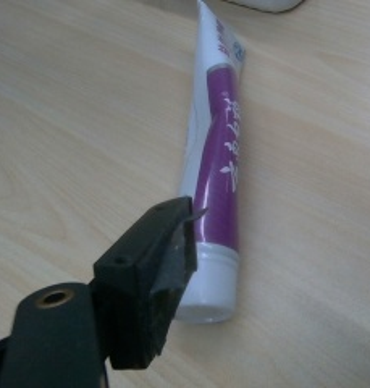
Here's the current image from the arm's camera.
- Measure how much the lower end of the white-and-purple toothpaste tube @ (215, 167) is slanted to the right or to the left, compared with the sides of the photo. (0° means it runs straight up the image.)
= 1 degree left.
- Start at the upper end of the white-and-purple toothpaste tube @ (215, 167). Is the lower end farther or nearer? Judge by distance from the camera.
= Nearer.
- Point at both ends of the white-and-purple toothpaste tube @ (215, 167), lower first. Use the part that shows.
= (212, 322) and (219, 3)
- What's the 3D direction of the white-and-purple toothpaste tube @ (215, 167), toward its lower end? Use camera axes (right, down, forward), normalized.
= x=-0.06, y=0.84, z=-0.54
